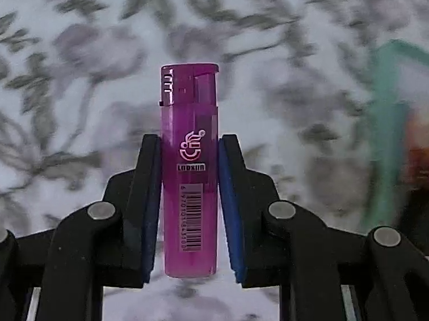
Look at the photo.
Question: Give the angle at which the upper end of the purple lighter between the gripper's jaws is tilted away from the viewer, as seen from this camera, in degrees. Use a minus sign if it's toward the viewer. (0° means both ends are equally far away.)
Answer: -13

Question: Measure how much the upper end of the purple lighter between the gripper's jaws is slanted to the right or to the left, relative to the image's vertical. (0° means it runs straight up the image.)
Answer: 0 degrees.

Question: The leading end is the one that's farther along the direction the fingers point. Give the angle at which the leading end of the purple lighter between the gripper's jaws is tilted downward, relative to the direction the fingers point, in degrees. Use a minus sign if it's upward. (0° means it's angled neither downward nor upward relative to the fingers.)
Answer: -68

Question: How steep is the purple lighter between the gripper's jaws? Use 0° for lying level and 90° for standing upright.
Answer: 16 degrees.

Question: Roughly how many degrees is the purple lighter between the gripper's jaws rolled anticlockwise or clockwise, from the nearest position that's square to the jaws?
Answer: Anticlockwise by 1 degree.

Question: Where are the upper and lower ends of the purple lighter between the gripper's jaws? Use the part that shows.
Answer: (189, 63) and (191, 277)

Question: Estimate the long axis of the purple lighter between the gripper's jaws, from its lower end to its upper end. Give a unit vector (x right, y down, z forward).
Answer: [-0.01, -0.98, -0.18]

